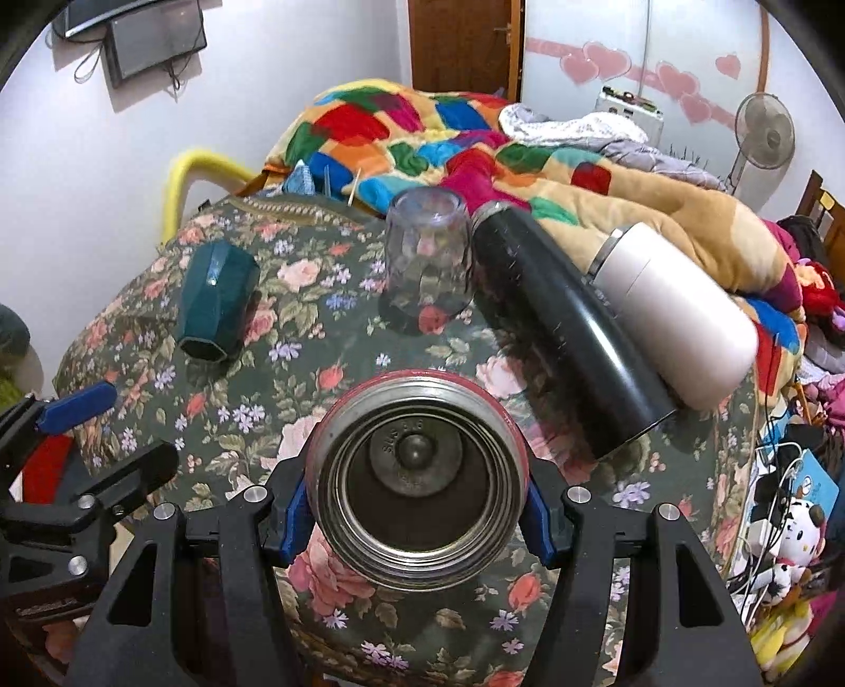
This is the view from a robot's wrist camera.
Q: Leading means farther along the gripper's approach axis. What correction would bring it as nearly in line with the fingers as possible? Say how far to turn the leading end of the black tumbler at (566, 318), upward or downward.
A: turn it down by 39 degrees
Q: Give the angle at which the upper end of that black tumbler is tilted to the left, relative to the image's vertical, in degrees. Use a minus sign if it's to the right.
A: 35
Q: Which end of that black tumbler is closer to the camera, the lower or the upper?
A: lower
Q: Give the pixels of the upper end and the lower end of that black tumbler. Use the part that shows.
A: (478, 209) and (639, 436)
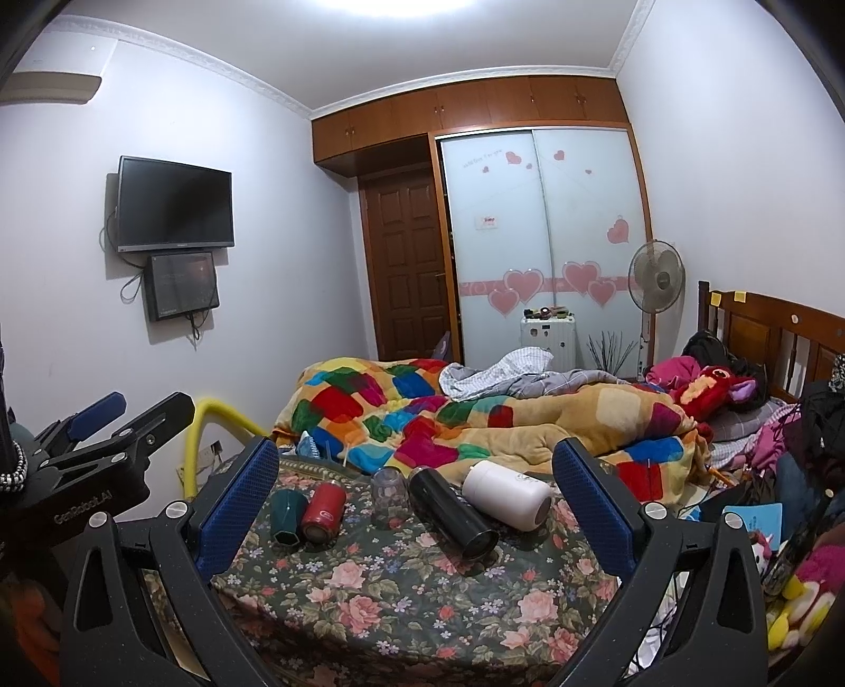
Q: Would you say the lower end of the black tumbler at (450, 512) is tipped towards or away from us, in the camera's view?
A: towards
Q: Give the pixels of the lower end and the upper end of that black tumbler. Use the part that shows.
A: (488, 553) and (413, 470)
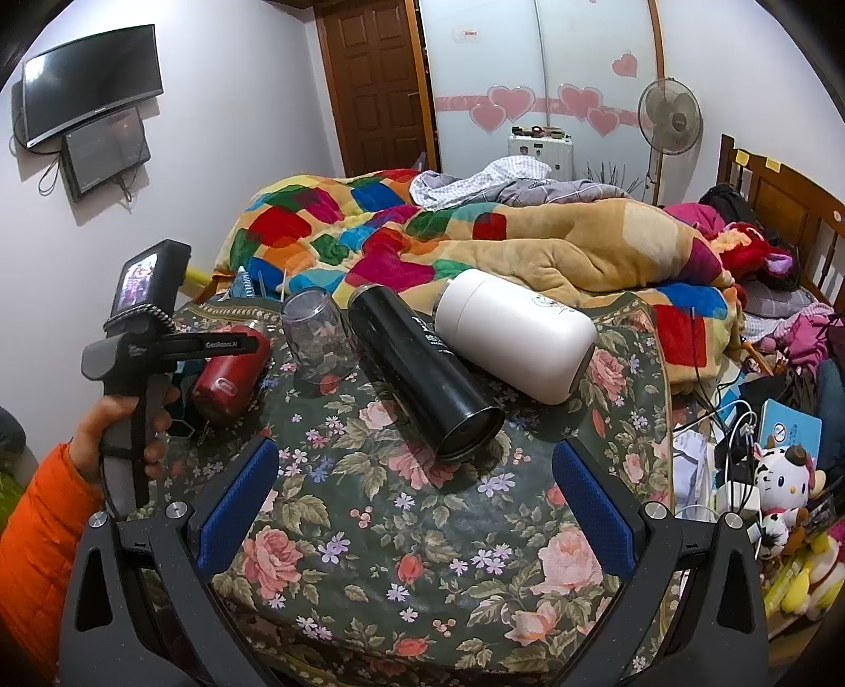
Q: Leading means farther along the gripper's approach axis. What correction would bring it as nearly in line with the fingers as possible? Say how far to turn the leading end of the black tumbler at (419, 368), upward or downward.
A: turn it down by 26 degrees
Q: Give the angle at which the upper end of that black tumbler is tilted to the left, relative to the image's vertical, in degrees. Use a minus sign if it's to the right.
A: 37
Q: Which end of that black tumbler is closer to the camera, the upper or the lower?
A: lower
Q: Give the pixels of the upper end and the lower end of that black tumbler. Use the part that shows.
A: (359, 287) and (480, 449)
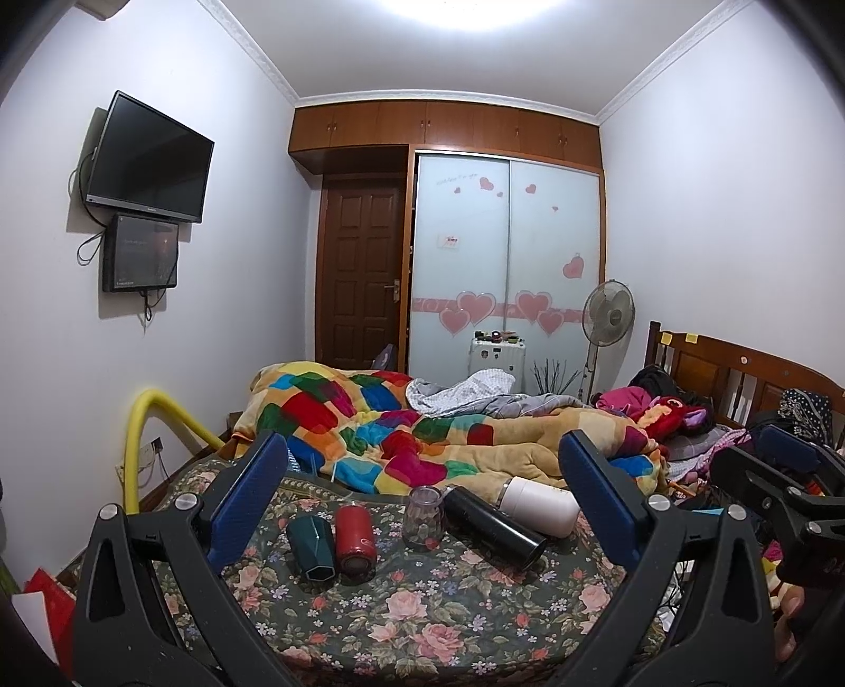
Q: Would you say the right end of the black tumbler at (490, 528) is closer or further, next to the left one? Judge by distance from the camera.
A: closer
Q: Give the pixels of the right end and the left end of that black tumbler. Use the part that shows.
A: (536, 561) and (444, 492)
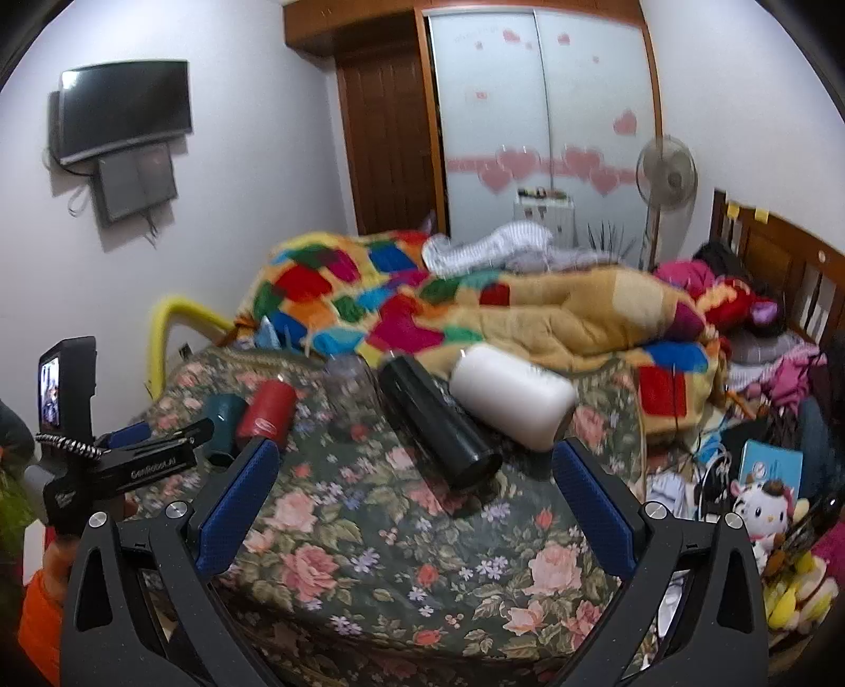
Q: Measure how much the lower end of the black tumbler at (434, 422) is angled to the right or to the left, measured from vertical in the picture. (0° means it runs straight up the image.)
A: right by 38 degrees
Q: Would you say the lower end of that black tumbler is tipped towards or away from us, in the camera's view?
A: towards
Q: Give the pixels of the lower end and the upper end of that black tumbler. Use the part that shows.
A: (483, 483) and (386, 361)
